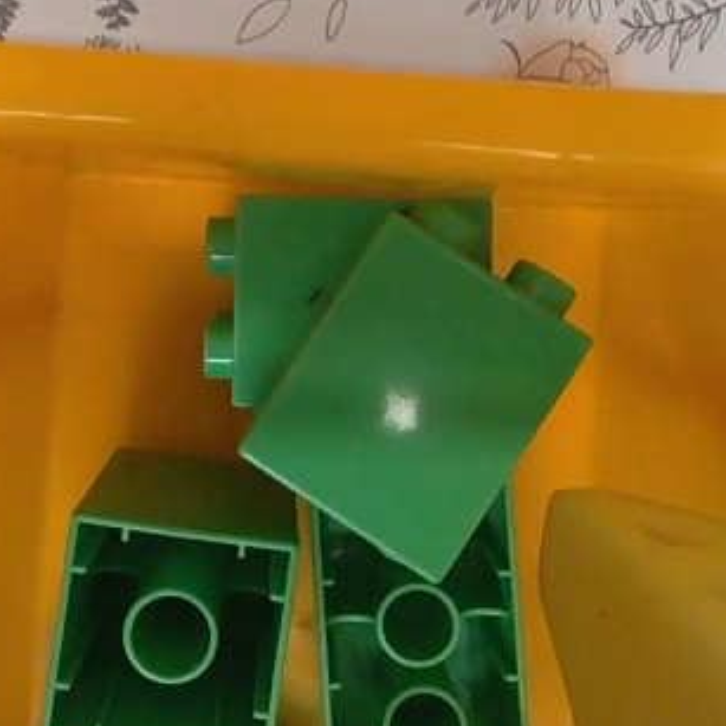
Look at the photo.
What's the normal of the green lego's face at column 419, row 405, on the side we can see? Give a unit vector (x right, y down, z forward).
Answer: [0.06, 0.07, -1.00]
